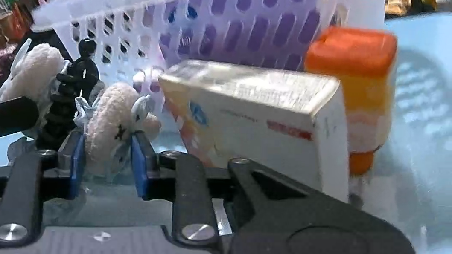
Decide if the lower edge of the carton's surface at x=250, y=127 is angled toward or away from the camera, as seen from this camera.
Away
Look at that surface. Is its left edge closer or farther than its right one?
Farther
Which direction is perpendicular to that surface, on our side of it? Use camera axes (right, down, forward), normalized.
(-0.71, 0.49, -0.51)
